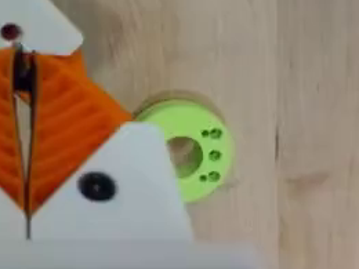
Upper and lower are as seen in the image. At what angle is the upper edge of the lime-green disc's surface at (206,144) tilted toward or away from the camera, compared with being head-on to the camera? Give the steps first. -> Normal (right, down, forward): (0.31, 0.38, -0.87)
Result: toward by 25 degrees
